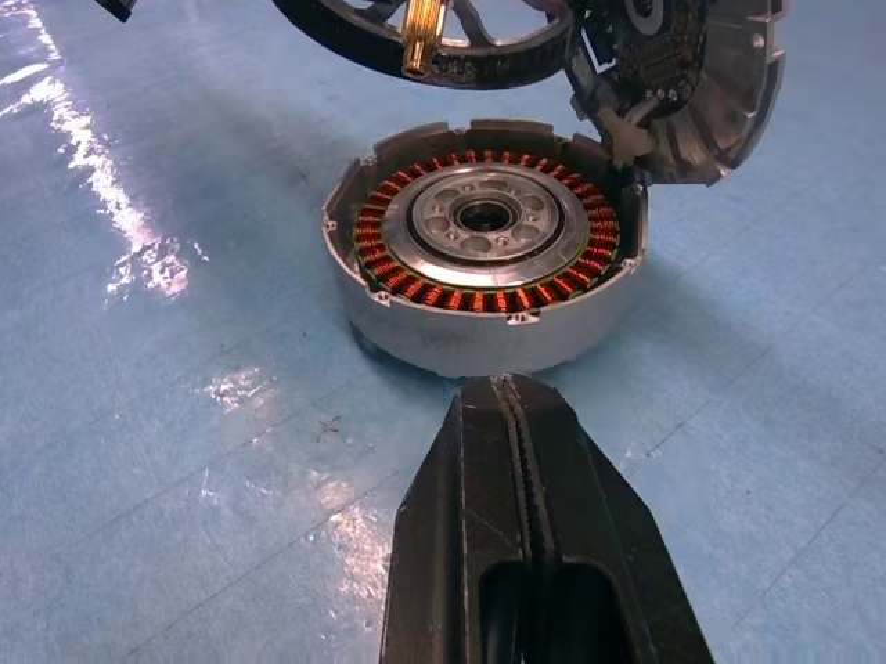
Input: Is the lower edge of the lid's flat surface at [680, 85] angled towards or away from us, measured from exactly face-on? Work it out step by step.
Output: Normal (right, down, forward): (-0.90, 0.41, -0.18)
Result: away
